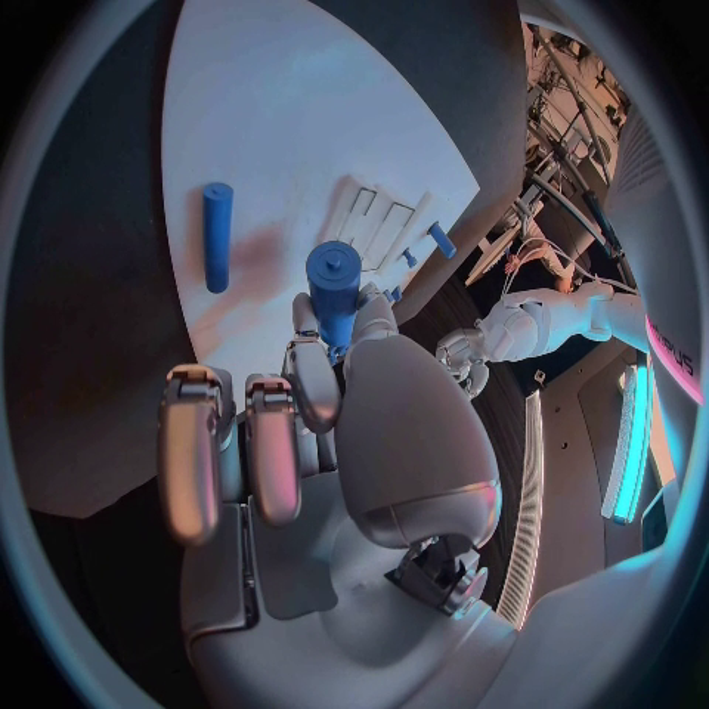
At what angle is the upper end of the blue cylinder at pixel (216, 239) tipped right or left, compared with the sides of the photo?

0°

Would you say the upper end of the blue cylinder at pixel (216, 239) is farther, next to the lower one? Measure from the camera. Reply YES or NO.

NO

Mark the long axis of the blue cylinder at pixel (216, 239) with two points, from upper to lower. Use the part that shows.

(217, 183) and (218, 293)

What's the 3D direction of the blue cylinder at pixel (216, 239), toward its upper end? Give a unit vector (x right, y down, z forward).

x=0.45, y=-0.50, z=-0.74

